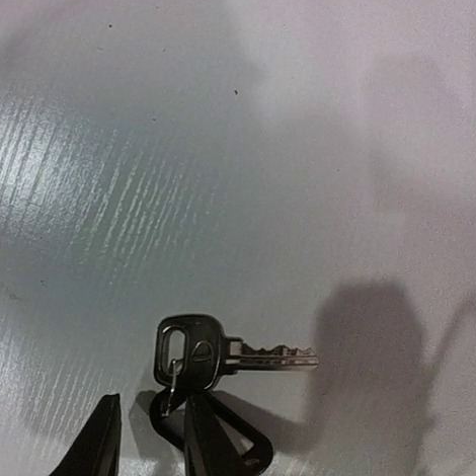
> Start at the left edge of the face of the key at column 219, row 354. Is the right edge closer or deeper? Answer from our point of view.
Deeper
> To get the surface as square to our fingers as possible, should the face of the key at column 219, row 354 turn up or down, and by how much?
Turn it 32° down
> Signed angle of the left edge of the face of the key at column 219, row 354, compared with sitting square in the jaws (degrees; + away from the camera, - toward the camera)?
2
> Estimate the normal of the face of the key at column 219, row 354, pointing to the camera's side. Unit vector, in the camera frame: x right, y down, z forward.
x=0.20, y=-0.11, z=-0.97
